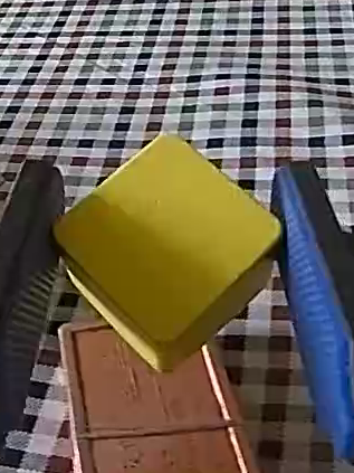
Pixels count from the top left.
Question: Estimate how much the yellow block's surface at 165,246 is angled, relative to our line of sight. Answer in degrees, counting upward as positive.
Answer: 21

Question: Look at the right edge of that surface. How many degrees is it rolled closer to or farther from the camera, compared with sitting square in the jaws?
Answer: 1° farther from the camera

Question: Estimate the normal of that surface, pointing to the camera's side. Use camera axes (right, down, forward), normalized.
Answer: [0.04, -0.37, -0.93]

